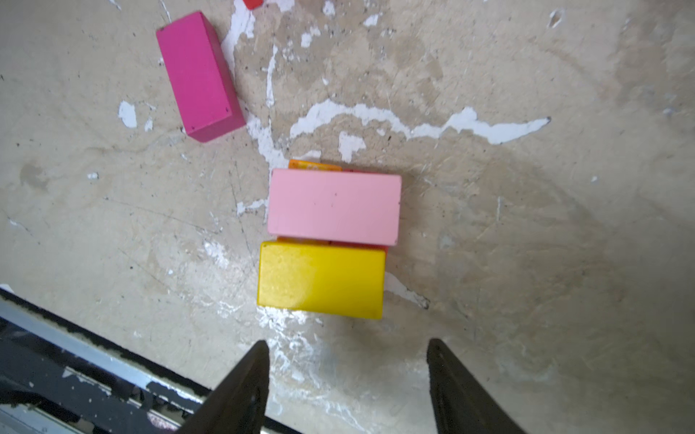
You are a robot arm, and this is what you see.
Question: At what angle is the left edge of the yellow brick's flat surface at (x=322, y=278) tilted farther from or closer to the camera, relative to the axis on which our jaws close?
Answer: Farther by 5°.

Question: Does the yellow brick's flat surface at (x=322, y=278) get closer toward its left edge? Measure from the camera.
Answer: No.

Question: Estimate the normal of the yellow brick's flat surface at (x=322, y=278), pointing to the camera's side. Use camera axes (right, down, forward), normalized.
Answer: x=-0.08, y=0.00, z=-1.00

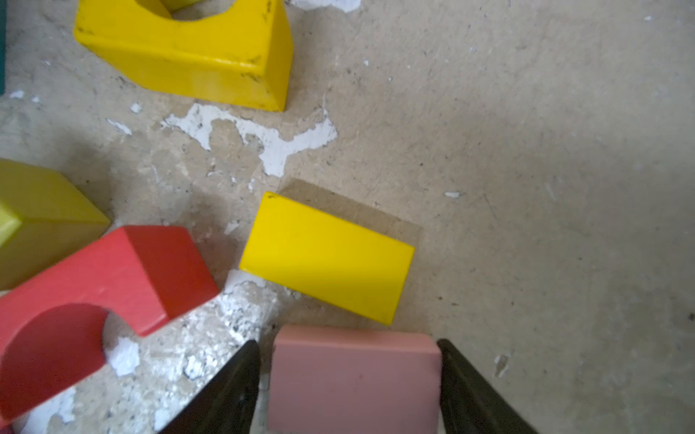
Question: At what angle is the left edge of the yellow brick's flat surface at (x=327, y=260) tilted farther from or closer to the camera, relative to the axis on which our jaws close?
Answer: Closer by 2°.

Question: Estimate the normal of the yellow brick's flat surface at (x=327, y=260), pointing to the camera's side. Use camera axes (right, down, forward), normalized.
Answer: x=0.05, y=-0.01, z=-1.00

